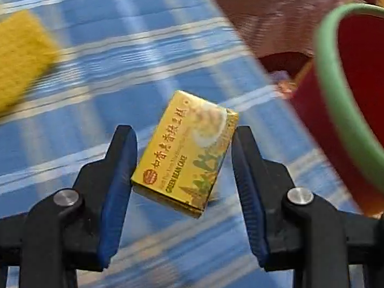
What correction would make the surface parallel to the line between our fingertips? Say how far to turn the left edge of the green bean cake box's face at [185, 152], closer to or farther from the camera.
Turn it 6° farther from the camera.
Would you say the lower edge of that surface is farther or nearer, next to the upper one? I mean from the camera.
Nearer.
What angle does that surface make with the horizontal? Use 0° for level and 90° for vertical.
11°.
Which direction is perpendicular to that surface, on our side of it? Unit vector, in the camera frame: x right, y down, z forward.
(0.14, -0.34, -0.93)
